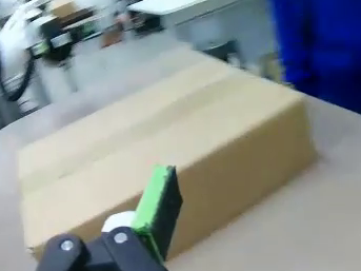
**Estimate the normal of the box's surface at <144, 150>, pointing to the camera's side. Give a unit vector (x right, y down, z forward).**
x=-0.30, y=-0.83, z=-0.47

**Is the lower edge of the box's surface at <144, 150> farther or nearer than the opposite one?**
nearer

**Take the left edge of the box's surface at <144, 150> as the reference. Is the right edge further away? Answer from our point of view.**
no

